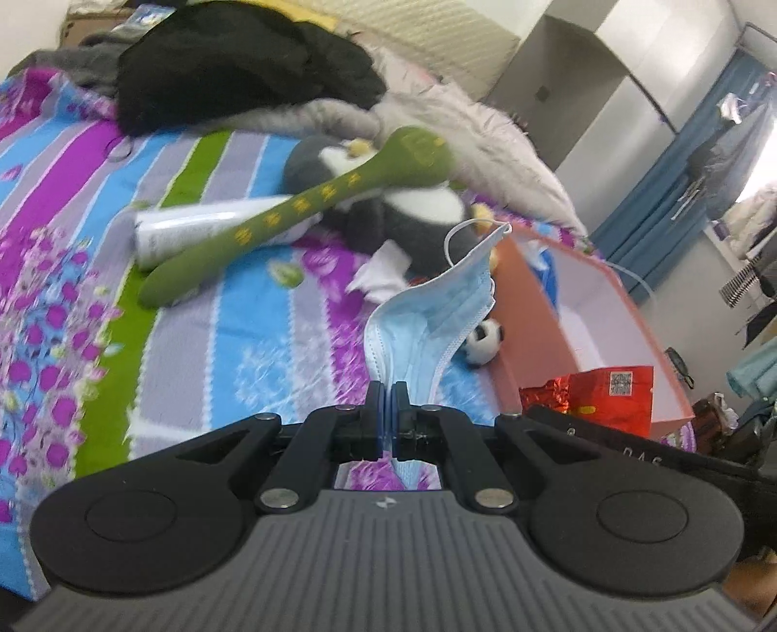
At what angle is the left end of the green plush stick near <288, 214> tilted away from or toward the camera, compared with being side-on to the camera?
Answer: toward the camera by 28°
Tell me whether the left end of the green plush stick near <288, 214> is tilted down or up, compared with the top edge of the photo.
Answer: down
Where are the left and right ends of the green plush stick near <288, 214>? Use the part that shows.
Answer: <138, 301> and <447, 145>
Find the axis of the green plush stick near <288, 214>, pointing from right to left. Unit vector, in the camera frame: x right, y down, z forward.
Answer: x=-0.72, y=0.53, z=-0.46
